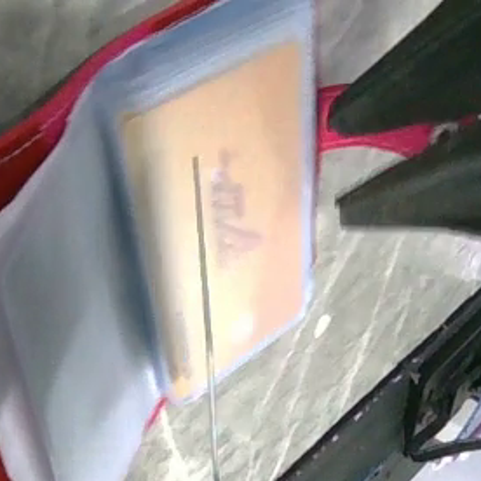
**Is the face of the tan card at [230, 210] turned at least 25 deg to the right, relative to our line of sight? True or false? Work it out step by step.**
Normal (right, down, forward): [0.72, 0.37, -0.59]
Result: True

